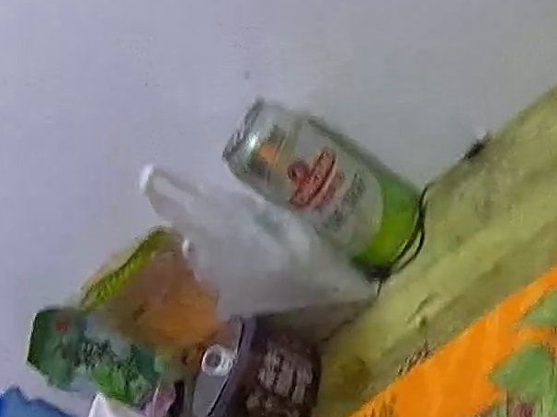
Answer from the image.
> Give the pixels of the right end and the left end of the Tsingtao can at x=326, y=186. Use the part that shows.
x=414, y=250 and x=241, y=120
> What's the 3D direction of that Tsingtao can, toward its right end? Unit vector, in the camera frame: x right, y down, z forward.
(0.81, 0.54, 0.23)
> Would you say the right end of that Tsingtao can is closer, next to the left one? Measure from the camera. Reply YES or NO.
NO
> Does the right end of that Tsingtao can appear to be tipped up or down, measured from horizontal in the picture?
Down.
